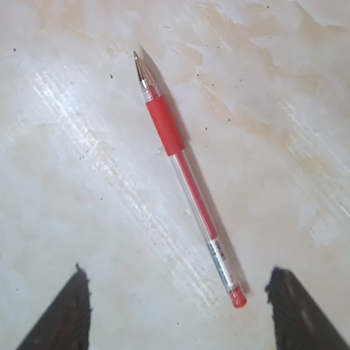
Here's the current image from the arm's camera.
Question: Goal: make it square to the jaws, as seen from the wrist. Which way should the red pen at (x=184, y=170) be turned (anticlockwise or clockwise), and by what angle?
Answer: Turn it clockwise by 25°

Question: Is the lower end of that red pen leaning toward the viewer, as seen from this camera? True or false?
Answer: False

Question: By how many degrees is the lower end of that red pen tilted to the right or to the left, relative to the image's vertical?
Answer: To the right by 22°

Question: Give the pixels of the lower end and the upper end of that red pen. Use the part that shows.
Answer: (x=240, y=307) and (x=135, y=52)

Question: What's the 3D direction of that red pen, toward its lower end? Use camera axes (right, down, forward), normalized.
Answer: x=0.40, y=0.88, z=0.26

